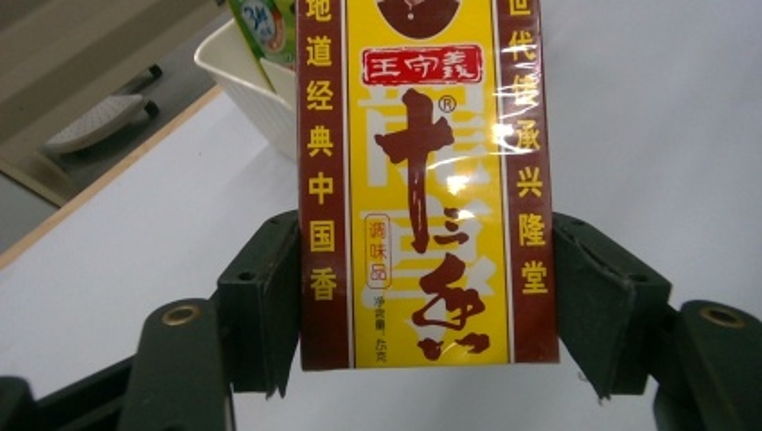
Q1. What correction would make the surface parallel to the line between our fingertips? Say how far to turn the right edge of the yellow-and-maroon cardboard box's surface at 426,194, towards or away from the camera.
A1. turn it 1 degree away from the camera

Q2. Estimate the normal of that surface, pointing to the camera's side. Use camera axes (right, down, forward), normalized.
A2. [-0.01, -0.04, -1.00]

